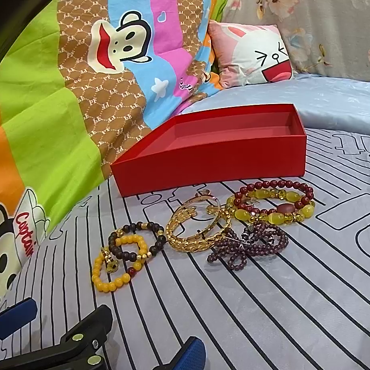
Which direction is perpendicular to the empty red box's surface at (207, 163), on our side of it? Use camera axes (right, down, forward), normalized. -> x=-0.26, y=0.50, z=-0.83
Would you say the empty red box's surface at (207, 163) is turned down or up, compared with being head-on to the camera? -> Down
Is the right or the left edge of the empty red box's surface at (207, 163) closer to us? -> Right
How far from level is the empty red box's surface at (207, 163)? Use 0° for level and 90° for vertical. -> 88 deg
